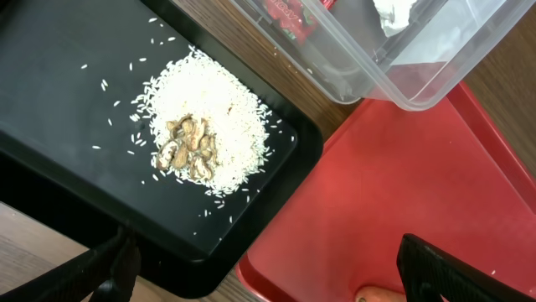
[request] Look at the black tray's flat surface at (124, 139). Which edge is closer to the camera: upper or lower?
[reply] Upper
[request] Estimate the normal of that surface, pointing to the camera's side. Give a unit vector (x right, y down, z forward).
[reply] x=0.18, y=0.18, z=-0.97
